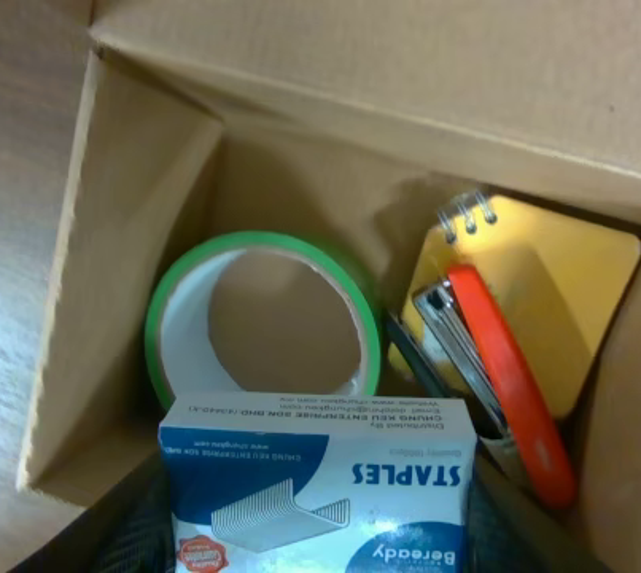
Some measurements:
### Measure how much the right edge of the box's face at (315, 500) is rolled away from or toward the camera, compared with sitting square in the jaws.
toward by 2°

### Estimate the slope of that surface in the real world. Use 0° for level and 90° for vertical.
7°

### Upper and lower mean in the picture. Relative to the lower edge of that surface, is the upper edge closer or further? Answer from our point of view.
closer

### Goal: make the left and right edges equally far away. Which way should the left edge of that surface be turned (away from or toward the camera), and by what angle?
turn it toward the camera by 4°

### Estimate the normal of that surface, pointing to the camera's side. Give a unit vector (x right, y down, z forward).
(-0.05, 0.23, -0.97)

